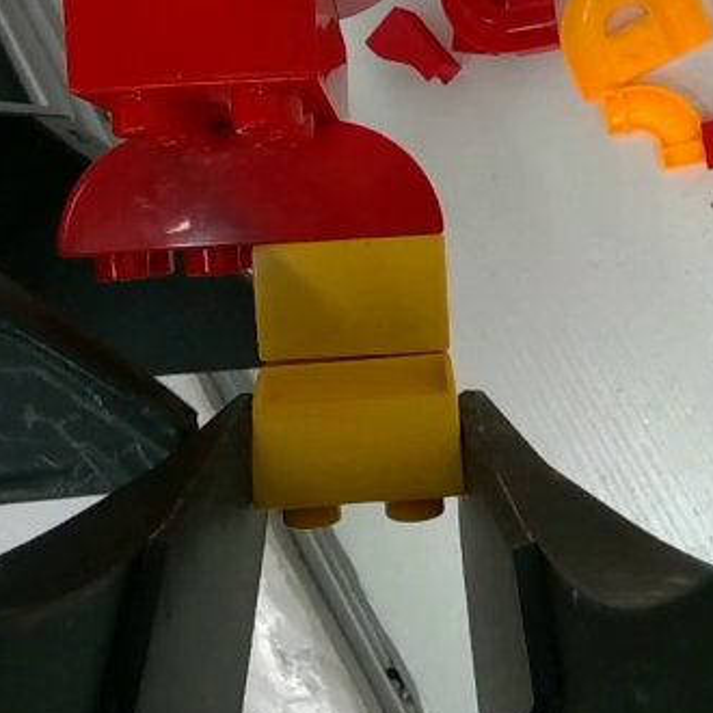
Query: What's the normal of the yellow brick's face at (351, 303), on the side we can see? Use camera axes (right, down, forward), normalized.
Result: [-0.05, 0.11, -0.99]
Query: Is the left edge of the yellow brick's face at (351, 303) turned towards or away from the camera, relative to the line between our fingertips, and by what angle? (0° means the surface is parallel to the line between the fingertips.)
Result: 0 degrees.
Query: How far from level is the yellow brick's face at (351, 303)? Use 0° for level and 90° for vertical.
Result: 31 degrees.
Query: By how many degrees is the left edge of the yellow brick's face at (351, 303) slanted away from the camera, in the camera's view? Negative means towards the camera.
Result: 3
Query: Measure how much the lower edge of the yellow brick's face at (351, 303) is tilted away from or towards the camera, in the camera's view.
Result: Away by 3 degrees.
